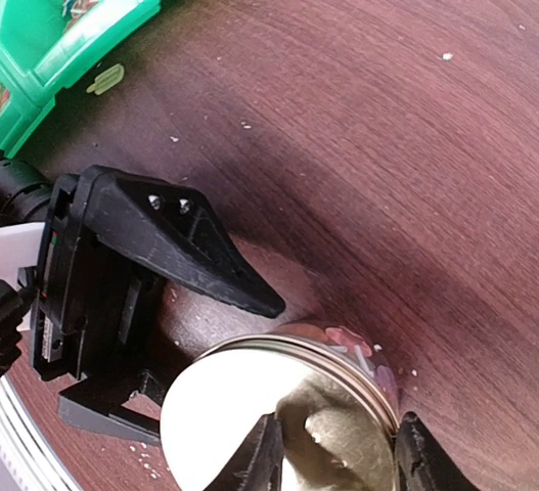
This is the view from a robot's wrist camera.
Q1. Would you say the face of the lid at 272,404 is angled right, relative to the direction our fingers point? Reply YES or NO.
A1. NO

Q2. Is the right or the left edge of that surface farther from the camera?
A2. Left.

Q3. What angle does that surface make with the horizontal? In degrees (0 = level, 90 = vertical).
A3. 5°.

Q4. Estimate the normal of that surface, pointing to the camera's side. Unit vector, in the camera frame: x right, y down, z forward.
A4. [-0.35, 0.03, -0.94]

